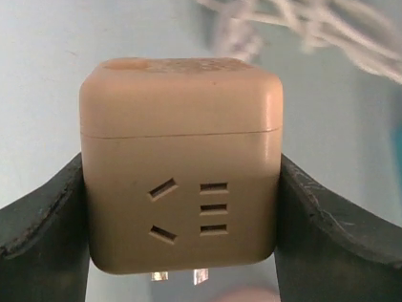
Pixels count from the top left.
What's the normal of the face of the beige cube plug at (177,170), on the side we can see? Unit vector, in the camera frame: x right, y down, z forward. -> [0.10, 0.26, -0.96]
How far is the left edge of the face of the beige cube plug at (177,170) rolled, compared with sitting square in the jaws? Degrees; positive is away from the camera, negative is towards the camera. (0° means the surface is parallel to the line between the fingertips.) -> -5
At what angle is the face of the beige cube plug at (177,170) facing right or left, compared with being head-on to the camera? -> Right by 3°.
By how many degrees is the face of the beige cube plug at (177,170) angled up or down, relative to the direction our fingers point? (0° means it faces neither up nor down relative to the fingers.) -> Up by 41°.
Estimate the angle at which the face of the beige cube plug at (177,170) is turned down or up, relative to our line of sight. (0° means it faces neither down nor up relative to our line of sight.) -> Down by 18°.
